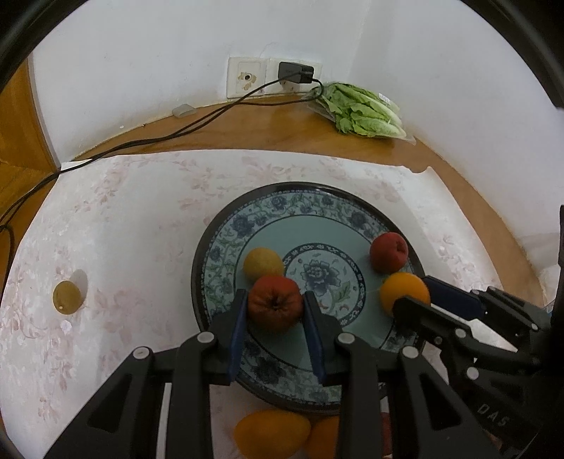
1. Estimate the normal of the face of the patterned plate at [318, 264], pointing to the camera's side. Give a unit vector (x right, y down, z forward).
[0.21, -0.61, -0.76]
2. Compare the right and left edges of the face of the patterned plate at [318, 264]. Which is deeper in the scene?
The right edge
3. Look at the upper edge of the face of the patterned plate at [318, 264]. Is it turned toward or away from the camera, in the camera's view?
Away from the camera
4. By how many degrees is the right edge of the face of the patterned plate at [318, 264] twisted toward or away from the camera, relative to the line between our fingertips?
Away from the camera by 9°
